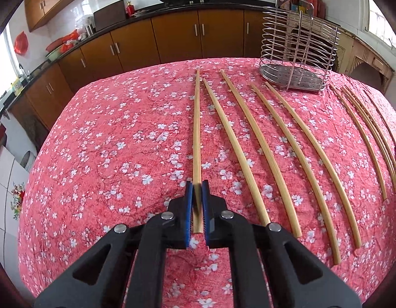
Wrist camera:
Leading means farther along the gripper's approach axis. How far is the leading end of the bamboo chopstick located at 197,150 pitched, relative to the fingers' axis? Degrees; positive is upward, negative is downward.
37
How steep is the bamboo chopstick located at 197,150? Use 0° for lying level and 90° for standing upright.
1 degree
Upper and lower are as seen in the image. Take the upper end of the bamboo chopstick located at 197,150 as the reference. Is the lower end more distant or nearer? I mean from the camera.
nearer
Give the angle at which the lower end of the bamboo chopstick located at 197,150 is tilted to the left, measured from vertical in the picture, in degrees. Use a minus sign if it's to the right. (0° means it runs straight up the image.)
0
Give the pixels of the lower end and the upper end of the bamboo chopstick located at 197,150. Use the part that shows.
197,232 and 197,67
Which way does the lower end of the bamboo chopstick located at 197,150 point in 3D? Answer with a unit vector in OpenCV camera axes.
x=0.00, y=0.82, z=-0.57
